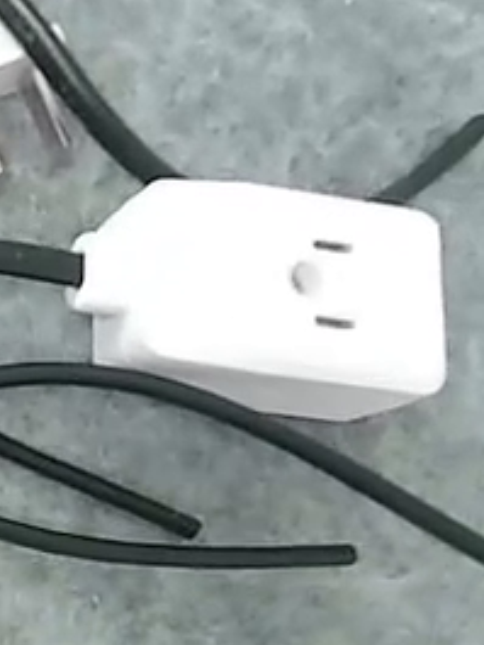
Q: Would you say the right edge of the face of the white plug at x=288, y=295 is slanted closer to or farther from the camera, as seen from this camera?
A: Farther
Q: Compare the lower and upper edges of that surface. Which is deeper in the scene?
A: Upper
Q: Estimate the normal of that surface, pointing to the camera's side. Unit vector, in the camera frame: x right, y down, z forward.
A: (0.54, -0.26, -0.80)
